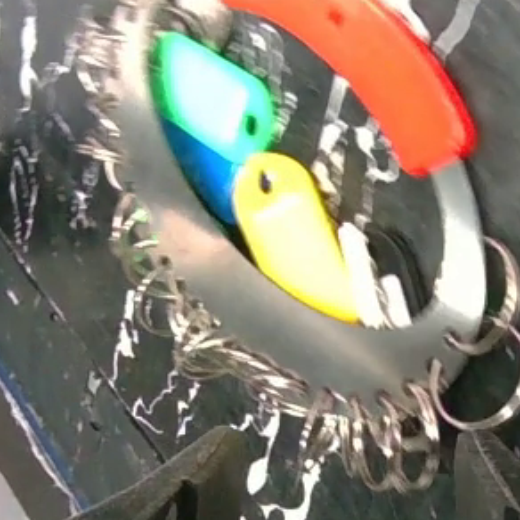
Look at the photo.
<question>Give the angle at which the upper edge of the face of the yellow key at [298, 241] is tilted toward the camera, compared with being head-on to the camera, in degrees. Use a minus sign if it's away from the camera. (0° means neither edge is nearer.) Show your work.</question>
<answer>Normal (right, down, forward): x=-0.64, y=0.08, z=-0.76
Result: 4</answer>
